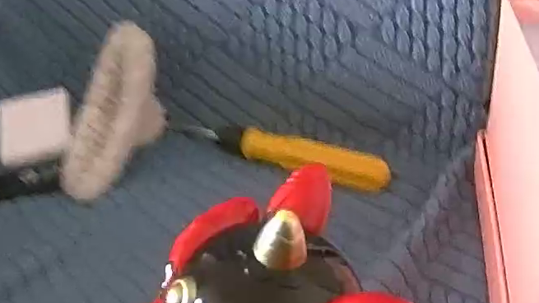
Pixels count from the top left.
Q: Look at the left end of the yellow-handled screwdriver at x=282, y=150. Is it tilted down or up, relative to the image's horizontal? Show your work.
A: Ends: left x=173, y=126; right x=391, y=175
Result: Up.
